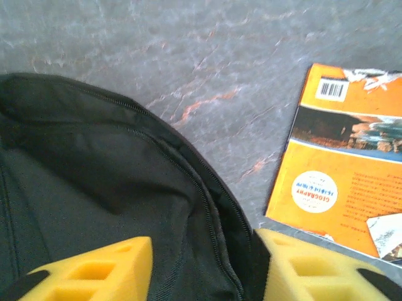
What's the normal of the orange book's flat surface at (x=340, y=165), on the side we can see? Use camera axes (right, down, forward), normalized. x=-0.42, y=-0.27, z=-0.86
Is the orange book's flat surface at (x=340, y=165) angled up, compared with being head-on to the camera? Yep
